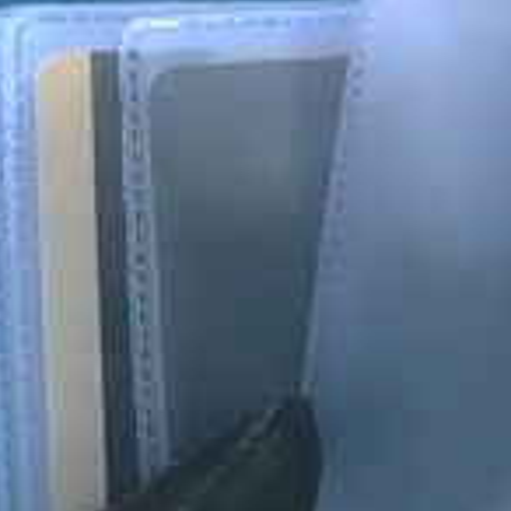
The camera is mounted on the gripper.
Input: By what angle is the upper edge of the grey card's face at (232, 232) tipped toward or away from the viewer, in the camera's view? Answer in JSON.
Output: {"direction": "toward", "degrees": 8}
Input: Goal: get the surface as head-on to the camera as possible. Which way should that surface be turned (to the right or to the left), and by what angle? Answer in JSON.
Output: {"turn": "left", "degrees": 14}
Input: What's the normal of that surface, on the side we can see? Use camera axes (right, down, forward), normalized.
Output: (0.26, 0.16, -0.95)
